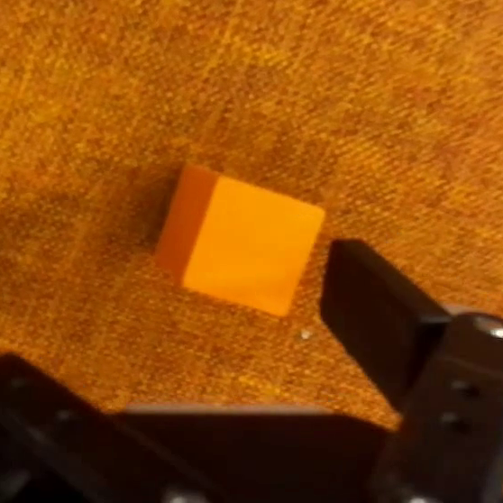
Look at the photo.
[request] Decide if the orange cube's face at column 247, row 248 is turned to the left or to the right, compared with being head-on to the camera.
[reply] To the right
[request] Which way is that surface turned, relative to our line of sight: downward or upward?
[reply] Downward
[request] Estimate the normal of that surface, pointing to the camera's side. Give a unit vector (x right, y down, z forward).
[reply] (0.29, 0.26, -0.92)
